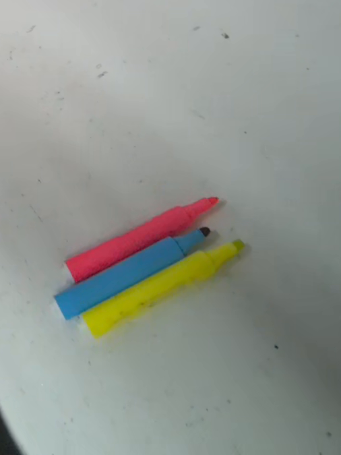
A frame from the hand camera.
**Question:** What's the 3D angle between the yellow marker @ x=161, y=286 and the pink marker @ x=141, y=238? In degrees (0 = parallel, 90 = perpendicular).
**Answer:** 2 degrees.

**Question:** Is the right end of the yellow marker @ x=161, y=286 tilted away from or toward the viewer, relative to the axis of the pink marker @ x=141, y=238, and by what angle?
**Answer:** Toward by 1 degree.

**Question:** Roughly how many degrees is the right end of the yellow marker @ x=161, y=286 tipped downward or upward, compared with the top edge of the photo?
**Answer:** Up by 28 degrees.

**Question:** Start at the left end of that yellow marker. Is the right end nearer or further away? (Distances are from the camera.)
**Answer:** Further away.

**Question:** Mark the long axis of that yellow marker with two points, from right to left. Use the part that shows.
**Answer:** x=242, y=243 and x=86, y=326

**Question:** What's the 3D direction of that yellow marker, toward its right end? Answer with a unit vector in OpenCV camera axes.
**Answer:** x=0.82, y=-0.51, z=0.26

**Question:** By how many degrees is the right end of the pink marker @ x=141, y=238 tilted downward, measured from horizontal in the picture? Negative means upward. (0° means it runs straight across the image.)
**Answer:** -26

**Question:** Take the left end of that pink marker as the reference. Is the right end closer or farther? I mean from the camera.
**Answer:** Farther.

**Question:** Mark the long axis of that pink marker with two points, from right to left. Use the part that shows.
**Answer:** x=218, y=199 and x=70, y=273

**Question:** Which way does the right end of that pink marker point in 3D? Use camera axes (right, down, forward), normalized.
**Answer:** x=0.83, y=-0.49, z=0.27

